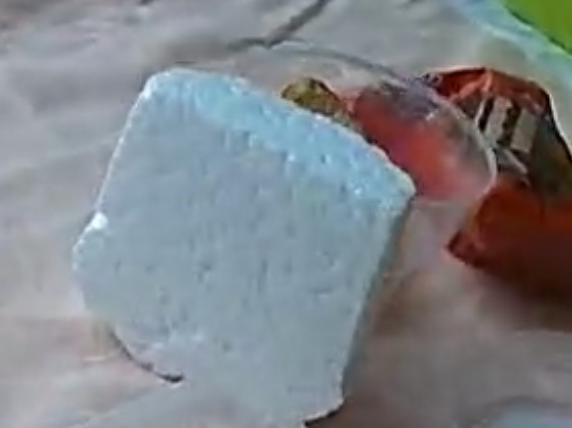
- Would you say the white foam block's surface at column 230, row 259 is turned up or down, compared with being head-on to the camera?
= Down
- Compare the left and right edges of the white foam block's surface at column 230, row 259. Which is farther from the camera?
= Left
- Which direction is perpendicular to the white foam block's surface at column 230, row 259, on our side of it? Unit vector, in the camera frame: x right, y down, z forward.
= (-0.37, 0.38, -0.85)
